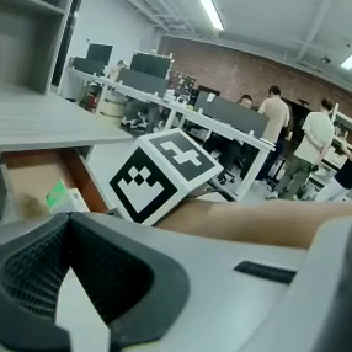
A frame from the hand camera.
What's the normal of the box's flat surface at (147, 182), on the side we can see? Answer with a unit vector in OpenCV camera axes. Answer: x=-0.36, y=0.03, z=-0.93
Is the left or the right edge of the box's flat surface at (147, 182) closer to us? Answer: right
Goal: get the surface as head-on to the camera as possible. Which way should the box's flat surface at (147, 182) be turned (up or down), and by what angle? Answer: turn it up by 3 degrees
